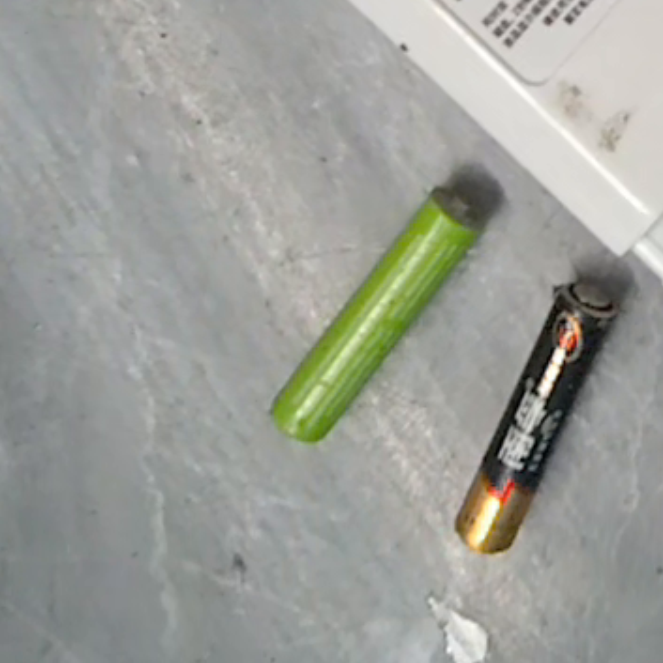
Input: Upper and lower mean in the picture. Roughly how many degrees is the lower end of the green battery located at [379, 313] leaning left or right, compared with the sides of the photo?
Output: 38° left
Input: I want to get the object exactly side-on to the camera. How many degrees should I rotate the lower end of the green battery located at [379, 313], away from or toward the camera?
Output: turn it 27° toward the camera
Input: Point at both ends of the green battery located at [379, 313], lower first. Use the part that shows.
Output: [284, 434] and [467, 201]
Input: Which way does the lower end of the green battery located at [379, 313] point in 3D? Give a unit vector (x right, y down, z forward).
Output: [-0.54, 0.70, 0.48]
